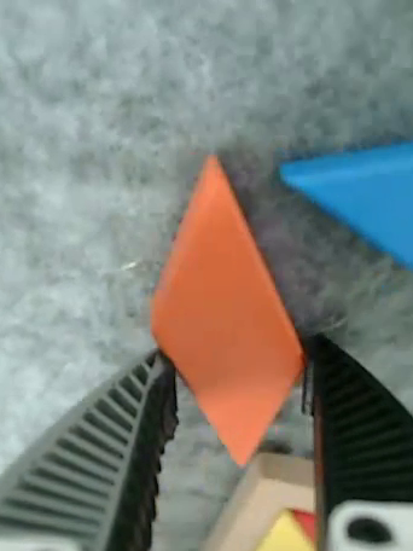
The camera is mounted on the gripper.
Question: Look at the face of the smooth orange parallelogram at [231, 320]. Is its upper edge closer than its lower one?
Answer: Yes

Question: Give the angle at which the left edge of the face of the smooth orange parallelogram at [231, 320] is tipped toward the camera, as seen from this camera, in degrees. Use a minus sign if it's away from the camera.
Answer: -3

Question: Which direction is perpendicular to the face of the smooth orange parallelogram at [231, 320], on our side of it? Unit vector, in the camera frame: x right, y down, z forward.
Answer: x=-0.08, y=0.53, z=-0.84

